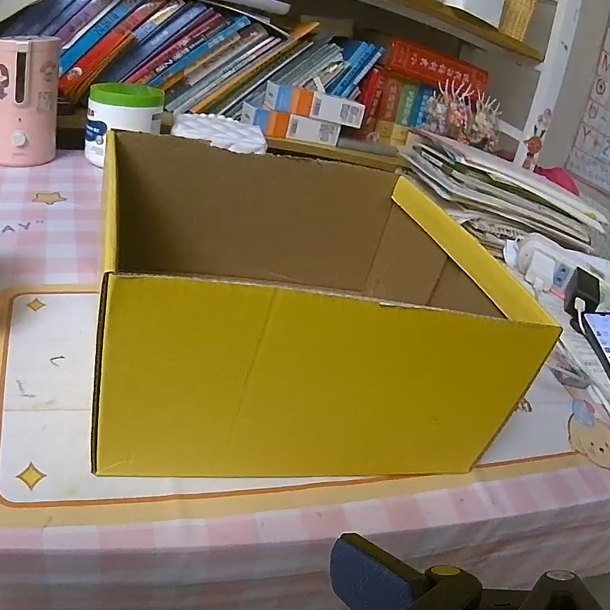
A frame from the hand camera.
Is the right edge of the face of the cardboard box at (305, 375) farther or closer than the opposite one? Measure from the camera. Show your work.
Normal (right, down, forward): [0.27, 0.56, -0.79]
Result: Farther

